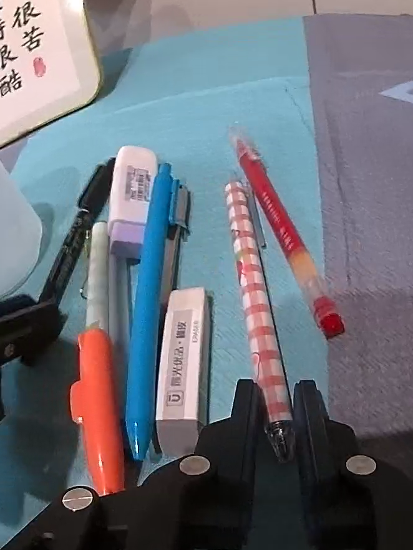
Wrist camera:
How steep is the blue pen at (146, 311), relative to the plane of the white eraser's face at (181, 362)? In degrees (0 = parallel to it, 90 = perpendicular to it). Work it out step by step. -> Ends: lower (138, 460); upper (166, 163)
Axis, upper to lower (right, down, forward): [-0.01, 0.82, -0.58]
Other normal: [-0.27, -0.61, -0.74]
Result: 4 degrees
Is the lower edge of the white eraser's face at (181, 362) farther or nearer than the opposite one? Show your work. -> Normal (right, down, forward): [-0.27, -0.61, -0.74]
Result: nearer
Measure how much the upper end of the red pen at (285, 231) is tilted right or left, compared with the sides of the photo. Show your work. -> Ends: upper (232, 127); lower (336, 336)
Result: left by 26 degrees
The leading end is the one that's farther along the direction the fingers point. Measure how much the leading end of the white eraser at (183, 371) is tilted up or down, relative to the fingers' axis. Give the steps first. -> Ends: upper (192, 286); lower (176, 456)
Axis, lower to upper (right, down, forward): [0.09, -0.80, 0.59]
Fingers: [0.17, -0.21, 0.96]
Result: up by 41 degrees
